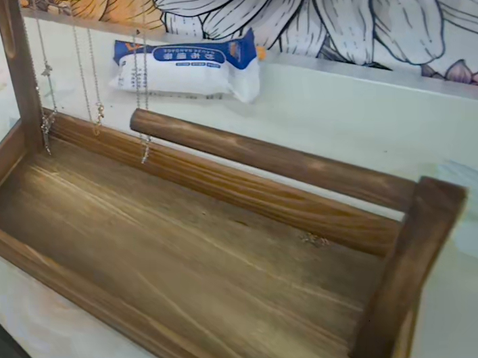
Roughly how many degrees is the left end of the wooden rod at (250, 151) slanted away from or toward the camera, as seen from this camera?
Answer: 8° away
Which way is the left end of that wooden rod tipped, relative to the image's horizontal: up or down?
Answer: up
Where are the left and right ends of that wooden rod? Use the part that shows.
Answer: (131, 118) and (413, 197)
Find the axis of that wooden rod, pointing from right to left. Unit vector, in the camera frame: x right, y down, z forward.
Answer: (-0.95, -0.28, 0.13)
